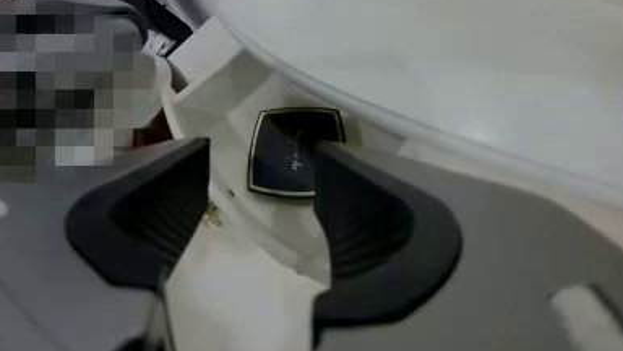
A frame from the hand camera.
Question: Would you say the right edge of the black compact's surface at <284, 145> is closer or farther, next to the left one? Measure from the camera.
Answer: Closer.

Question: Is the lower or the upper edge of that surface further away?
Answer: The upper edge.

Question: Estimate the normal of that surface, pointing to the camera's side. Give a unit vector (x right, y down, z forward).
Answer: [-0.08, -0.22, -0.97]

